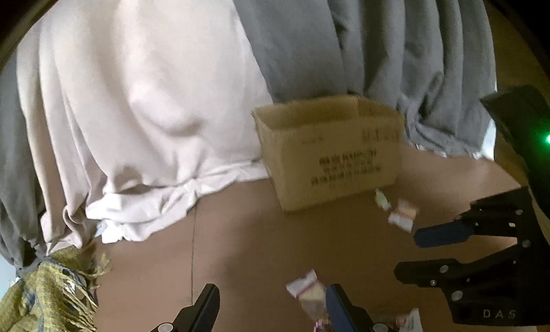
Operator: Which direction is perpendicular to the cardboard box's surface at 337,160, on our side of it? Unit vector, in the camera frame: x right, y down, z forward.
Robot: (0.22, 0.48, -0.85)
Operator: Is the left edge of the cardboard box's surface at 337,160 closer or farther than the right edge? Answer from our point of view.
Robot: Closer.
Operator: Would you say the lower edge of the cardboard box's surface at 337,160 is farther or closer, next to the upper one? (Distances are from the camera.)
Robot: Farther.
